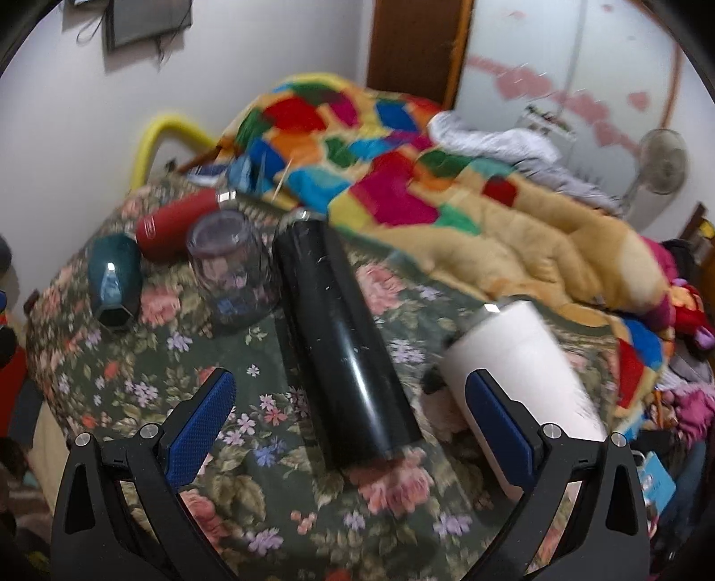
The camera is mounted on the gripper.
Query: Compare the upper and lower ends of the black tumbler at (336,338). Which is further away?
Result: upper
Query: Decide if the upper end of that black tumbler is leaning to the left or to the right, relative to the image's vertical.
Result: left
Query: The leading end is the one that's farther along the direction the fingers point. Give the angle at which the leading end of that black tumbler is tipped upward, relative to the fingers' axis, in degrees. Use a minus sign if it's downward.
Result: 42
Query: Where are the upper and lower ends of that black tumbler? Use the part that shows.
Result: (297,209) and (379,464)
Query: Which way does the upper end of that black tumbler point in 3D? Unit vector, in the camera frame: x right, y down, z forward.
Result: [-0.32, -0.79, 0.52]
